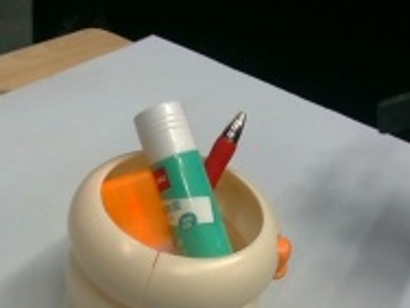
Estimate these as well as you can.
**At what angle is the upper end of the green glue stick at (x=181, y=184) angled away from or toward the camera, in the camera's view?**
6° away from the camera

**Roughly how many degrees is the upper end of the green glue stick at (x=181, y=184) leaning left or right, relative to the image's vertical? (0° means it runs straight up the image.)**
18° left

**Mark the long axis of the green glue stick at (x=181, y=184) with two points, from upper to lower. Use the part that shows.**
(x=155, y=106) and (x=207, y=261)

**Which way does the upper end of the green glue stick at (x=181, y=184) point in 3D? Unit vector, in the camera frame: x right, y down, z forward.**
x=-0.32, y=-0.94, z=0.14

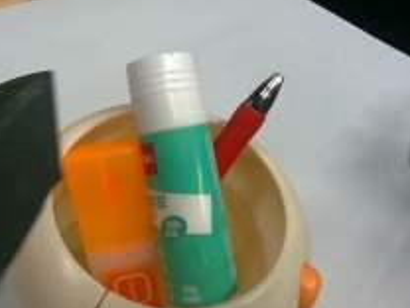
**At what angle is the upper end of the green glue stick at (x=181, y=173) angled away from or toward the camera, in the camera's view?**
5° toward the camera

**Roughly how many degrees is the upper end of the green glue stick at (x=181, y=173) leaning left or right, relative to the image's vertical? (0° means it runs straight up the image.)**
10° left

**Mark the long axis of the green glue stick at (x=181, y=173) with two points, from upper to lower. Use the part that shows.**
(x=161, y=54) and (x=203, y=307)

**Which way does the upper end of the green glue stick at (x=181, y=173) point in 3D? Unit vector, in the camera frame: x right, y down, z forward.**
x=-0.17, y=-0.98, z=-0.04

